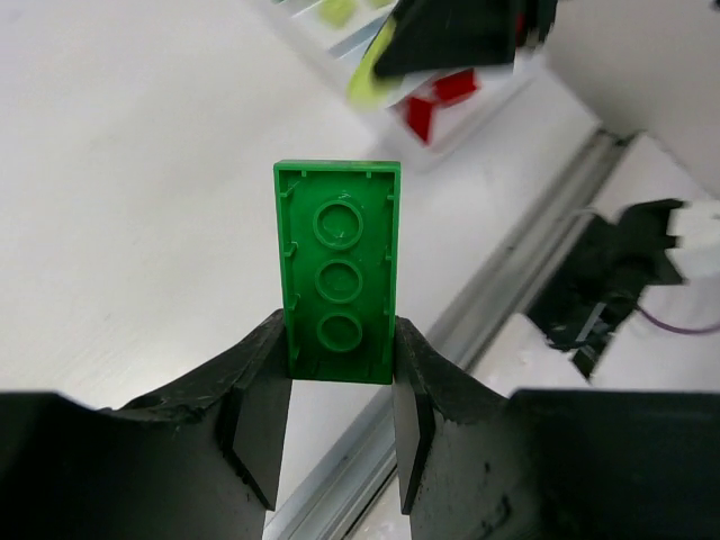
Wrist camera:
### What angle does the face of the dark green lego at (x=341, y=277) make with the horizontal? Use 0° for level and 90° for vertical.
43°.

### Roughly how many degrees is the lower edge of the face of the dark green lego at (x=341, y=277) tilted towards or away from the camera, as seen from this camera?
23° away from the camera.

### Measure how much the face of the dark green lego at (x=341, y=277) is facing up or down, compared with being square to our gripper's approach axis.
28° up.

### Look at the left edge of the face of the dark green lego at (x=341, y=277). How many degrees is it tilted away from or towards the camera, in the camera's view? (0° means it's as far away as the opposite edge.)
6° away from the camera.

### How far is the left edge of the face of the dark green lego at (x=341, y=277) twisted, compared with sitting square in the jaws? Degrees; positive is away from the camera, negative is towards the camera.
3

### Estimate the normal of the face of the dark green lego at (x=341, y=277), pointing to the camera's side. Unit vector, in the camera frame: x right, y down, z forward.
x=-0.06, y=0.37, z=-0.93

